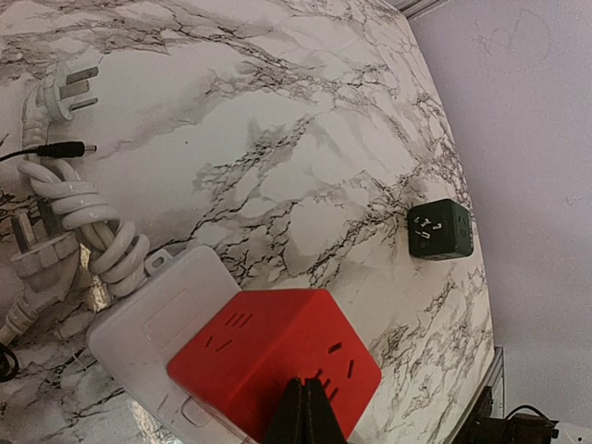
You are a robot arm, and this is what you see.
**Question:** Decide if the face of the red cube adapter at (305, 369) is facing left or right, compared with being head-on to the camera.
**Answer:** right

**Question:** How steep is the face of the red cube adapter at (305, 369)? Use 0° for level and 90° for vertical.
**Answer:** 2 degrees

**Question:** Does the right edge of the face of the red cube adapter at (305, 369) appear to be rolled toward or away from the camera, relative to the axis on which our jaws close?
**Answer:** away

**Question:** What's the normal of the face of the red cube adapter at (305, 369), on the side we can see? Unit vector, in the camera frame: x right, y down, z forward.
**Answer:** x=0.63, y=-0.21, z=-0.75

